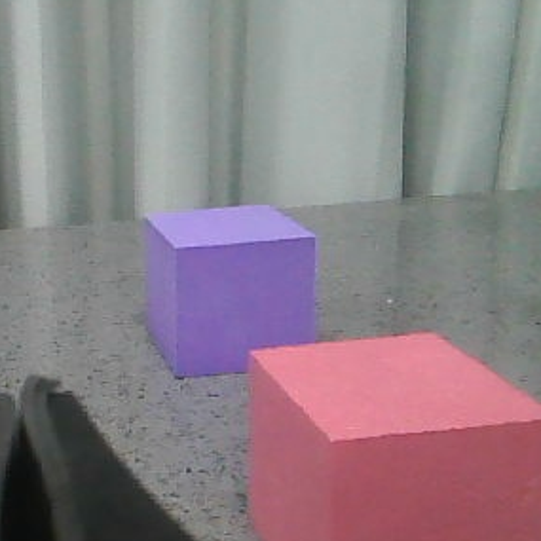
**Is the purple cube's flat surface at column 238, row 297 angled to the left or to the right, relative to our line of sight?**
right

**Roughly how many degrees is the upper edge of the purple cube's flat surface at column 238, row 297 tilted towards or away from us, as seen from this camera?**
towards by 20 degrees

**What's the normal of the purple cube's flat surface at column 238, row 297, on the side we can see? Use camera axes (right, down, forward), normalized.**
x=0.33, y=0.30, z=-0.89

